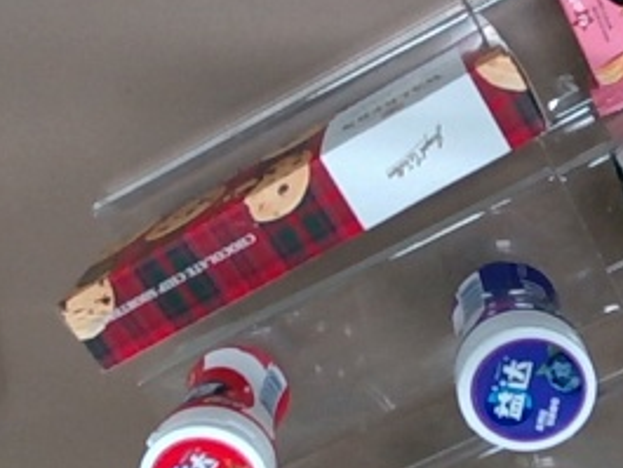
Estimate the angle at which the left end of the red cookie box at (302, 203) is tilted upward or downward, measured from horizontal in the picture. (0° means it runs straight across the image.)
Downward by 30 degrees

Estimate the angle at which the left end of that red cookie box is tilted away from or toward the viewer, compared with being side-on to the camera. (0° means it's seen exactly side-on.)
Away from the viewer by 15 degrees

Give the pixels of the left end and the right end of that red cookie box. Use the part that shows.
(74, 336) and (522, 75)

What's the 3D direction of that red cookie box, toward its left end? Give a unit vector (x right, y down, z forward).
(-0.84, 0.48, 0.25)

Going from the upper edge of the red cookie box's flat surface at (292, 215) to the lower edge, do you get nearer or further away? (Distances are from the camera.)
Further away

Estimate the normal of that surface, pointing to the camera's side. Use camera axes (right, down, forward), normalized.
(-0.10, 0.32, -0.94)

